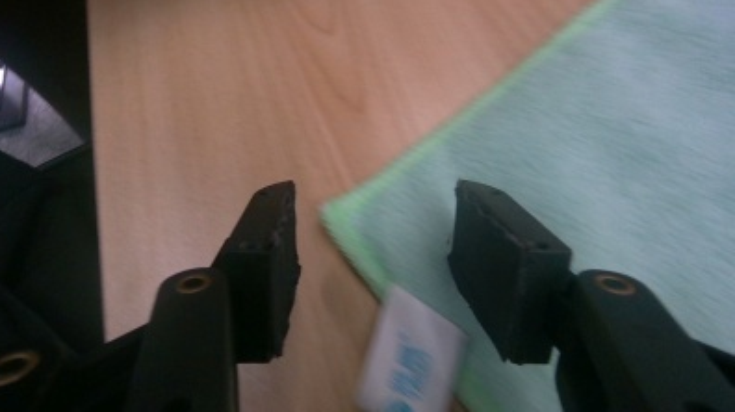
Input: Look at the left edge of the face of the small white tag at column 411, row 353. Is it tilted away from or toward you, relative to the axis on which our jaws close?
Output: Away
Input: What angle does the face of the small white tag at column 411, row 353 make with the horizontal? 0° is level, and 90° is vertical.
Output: 0 degrees
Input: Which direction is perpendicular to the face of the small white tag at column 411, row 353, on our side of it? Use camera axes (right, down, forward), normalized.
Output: [-0.08, -0.37, -0.93]
